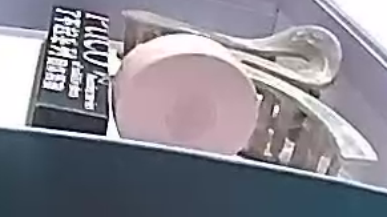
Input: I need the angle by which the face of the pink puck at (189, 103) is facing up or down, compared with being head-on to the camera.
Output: down by 23°
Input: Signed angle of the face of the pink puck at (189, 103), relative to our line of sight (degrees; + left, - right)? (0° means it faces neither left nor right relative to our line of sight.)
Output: -15
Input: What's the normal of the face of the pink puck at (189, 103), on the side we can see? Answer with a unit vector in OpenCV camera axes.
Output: x=0.24, y=0.39, z=-0.89
